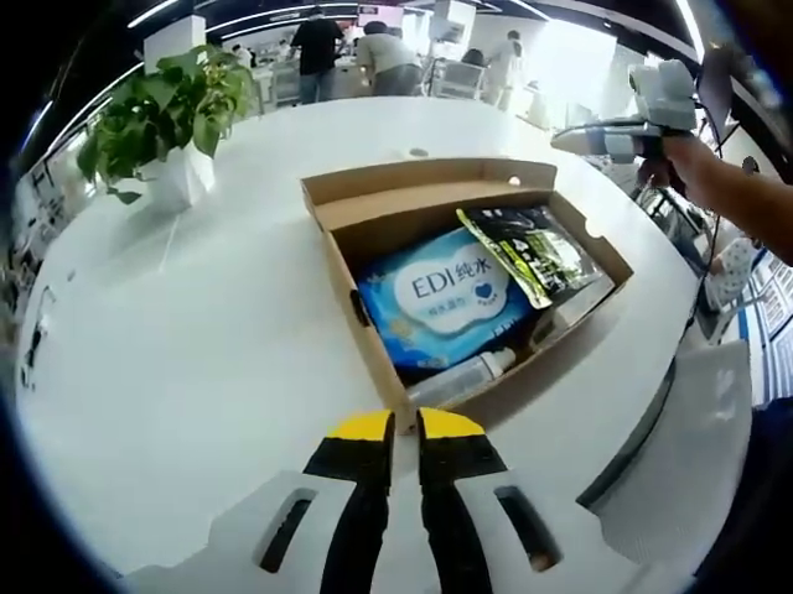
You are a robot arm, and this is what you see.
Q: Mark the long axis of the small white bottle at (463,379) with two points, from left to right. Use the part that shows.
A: (411,403) and (514,352)
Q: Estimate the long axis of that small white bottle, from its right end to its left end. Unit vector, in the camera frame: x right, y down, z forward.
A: [-0.92, 0.29, -0.27]
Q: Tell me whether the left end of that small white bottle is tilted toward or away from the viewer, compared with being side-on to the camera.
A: Toward.
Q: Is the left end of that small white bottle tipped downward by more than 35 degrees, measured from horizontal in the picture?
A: No.
